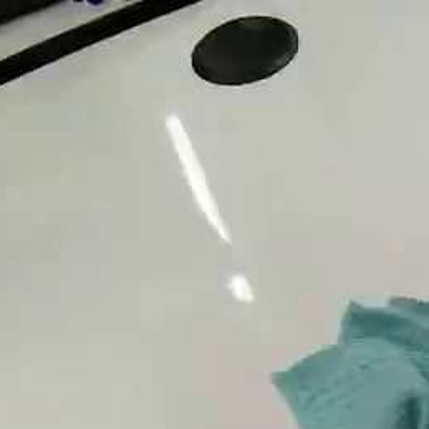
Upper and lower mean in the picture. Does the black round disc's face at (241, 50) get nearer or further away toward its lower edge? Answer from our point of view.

Nearer.

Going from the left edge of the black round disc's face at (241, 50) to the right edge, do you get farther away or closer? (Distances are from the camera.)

Closer.

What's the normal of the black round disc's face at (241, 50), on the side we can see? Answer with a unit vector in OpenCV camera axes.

x=-0.42, y=-0.65, z=-0.63

